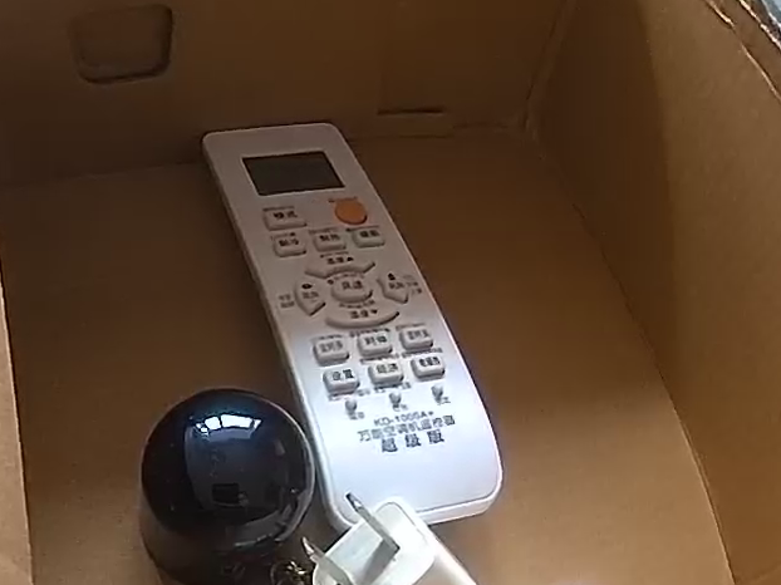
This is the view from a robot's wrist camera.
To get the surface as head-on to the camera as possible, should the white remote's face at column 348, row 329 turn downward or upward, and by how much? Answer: Turn it down by 39°
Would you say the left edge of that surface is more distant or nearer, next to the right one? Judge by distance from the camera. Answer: Nearer
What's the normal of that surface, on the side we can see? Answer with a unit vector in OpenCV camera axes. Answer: [0.23, -0.66, -0.72]
